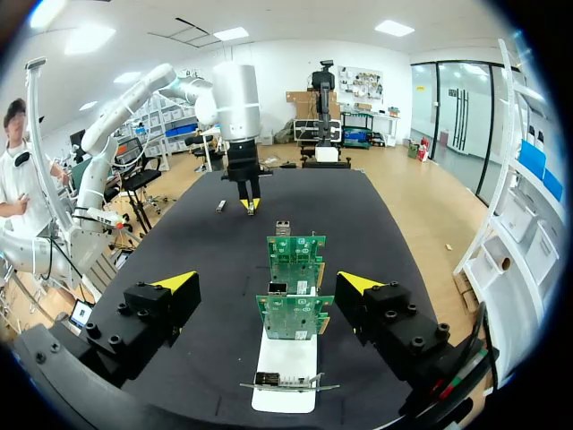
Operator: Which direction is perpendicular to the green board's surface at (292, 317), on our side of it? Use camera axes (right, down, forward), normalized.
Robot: (-0.03, 0.57, -0.82)
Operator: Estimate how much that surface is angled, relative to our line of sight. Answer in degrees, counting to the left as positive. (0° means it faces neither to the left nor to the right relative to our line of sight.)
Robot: 3
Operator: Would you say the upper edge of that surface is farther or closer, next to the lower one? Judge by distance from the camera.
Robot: Closer
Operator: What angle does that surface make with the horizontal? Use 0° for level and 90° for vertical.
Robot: 90°
